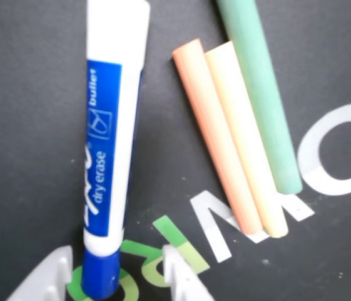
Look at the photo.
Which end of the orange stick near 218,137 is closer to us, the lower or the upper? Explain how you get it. Ends: lower 253,233; upper 185,44
Axis, upper to lower (right, down, forward): (0.38, 0.86, 0.35)
Result: the upper end
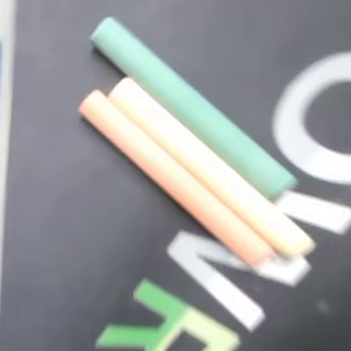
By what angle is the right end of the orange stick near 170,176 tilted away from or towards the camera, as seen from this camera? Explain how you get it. Ends: right 263,262; left 86,97
Axis, left to right (right, down, forward): (0.70, 0.71, 0.09)
Result: 5 deg away from the camera
